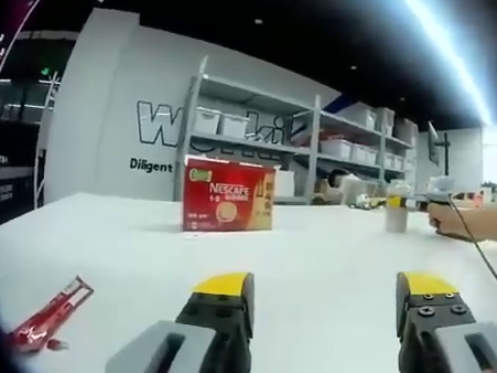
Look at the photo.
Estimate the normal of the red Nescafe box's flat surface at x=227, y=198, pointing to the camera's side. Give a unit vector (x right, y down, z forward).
(0.39, 0.09, -0.92)
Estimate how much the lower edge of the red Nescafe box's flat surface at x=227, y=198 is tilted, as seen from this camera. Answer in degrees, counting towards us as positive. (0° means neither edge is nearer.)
-8
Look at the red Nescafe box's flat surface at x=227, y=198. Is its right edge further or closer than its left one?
further
